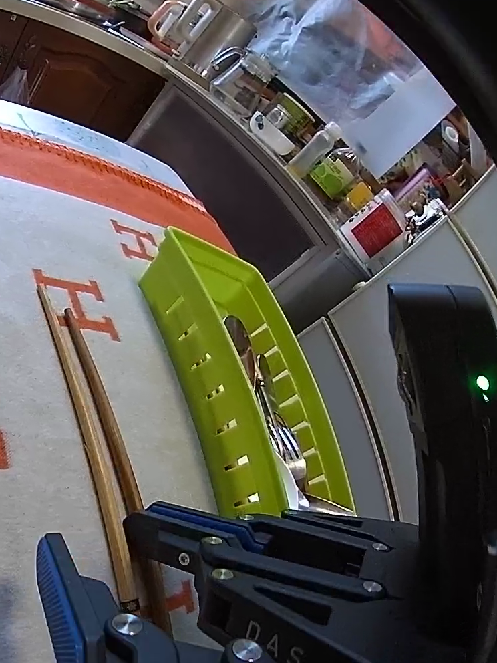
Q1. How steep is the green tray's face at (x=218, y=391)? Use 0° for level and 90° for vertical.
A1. 84°

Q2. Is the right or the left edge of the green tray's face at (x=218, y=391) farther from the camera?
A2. Left

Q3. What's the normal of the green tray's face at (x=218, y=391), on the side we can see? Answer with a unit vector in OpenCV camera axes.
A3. x=-0.59, y=-0.07, z=-0.80

